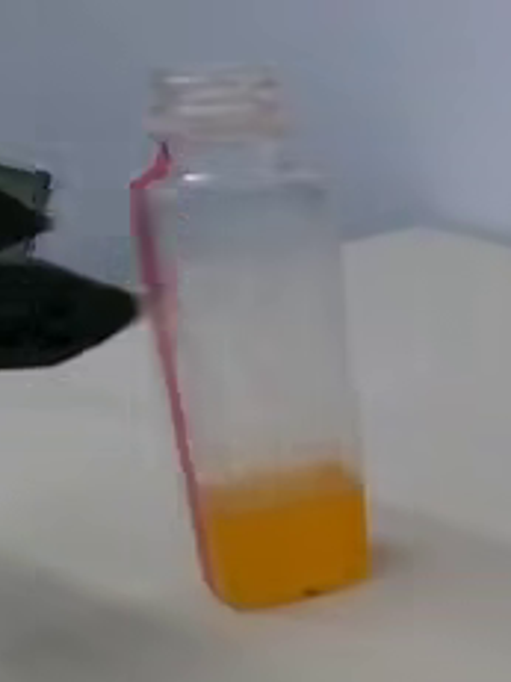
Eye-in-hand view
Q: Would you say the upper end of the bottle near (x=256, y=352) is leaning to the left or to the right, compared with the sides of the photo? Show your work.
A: Ends: upper (x=208, y=70); lower (x=299, y=601)
Result: Left
